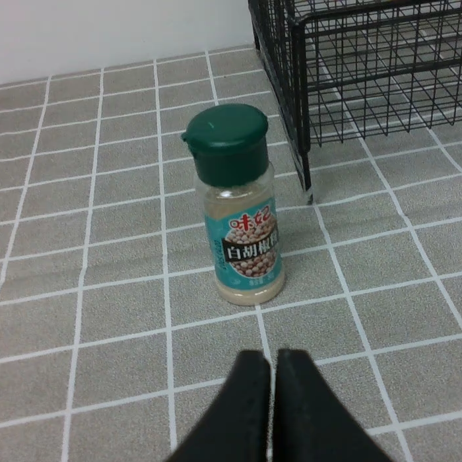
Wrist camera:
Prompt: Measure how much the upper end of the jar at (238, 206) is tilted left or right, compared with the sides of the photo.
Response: 9° left

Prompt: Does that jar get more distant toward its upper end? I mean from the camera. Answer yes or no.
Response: no

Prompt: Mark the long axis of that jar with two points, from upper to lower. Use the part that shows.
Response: (222, 104) and (253, 305)

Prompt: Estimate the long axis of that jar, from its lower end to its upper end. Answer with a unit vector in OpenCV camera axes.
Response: x=-0.13, y=-0.77, z=-0.62

